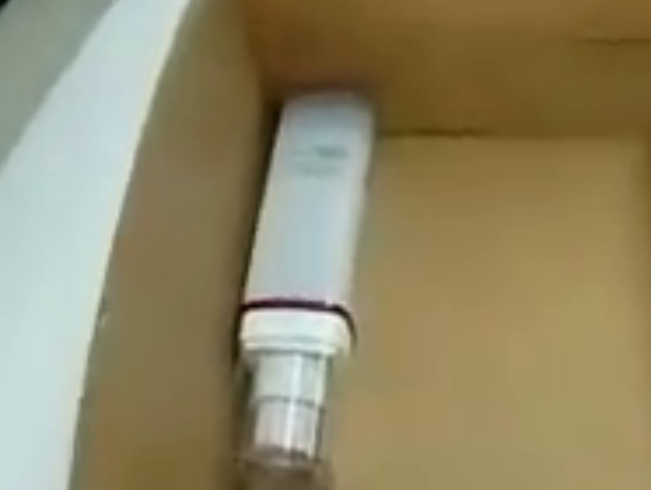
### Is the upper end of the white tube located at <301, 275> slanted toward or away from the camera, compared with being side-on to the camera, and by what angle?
away by 30 degrees

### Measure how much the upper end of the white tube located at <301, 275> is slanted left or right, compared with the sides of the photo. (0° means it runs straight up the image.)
right by 8 degrees

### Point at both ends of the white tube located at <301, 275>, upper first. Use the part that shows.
<331, 92> and <277, 459>

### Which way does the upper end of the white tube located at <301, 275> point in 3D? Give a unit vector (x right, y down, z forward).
(0.11, -0.85, 0.51)

